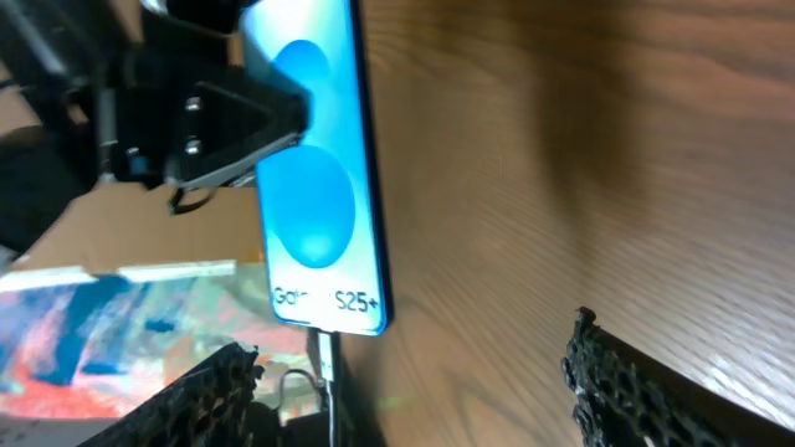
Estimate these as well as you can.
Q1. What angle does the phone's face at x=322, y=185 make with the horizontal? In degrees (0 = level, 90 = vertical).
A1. 29°

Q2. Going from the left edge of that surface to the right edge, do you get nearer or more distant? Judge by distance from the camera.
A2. nearer

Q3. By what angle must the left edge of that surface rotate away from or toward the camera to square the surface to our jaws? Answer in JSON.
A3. {"turn": "toward", "degrees": 36}

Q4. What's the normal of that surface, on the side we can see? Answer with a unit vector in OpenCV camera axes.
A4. x=-0.58, y=0.12, z=-0.81

